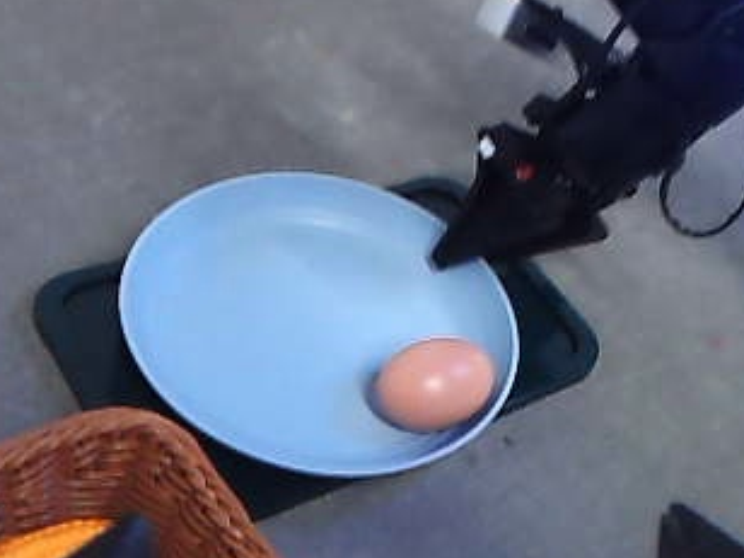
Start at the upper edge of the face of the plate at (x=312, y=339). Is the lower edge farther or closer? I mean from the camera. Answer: closer
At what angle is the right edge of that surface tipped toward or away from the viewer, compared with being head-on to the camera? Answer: away by 13°
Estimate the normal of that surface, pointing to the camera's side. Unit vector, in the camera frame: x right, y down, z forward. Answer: [0.21, -0.68, -0.70]
